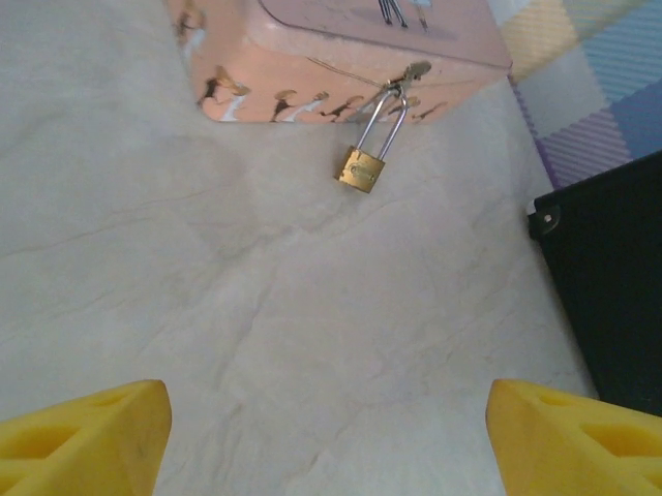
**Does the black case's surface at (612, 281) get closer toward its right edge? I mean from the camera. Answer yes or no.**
Yes.

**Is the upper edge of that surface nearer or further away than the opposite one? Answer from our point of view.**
Nearer.

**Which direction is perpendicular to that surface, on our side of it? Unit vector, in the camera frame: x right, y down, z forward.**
[-0.77, 0.20, -0.60]

